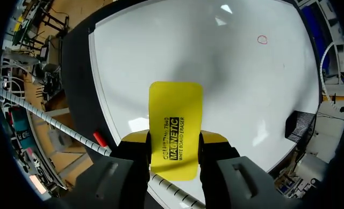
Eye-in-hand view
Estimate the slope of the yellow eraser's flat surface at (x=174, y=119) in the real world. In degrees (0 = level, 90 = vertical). 7 degrees
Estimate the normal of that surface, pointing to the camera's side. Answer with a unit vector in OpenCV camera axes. x=-0.02, y=0.04, z=-1.00
